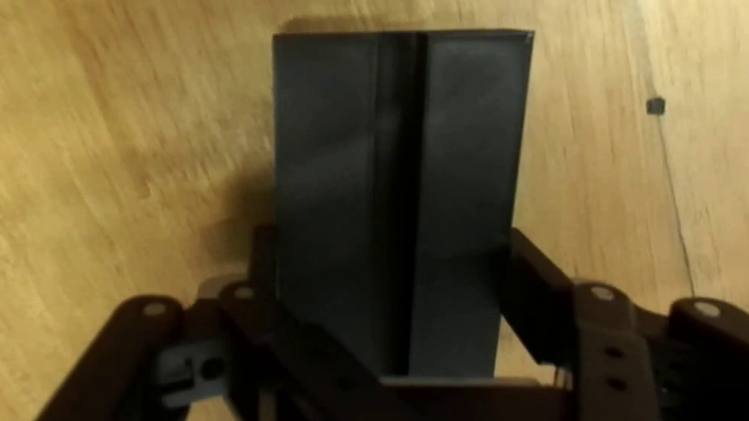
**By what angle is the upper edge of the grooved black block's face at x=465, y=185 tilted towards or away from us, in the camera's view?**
18 degrees towards us

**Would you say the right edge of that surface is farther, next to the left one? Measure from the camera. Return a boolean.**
True

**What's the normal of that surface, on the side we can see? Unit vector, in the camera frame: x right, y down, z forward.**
(0.13, 0.34, -0.93)

